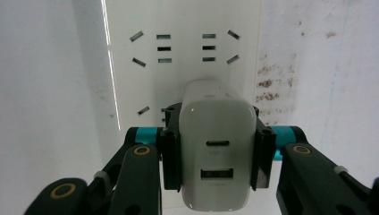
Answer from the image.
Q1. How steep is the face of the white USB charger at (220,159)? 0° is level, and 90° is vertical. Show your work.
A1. Normal (right, down, forward): x=0.05, y=0.27, z=-0.96
Up: x=0.12, y=0.31, z=-0.94
Result: 5°

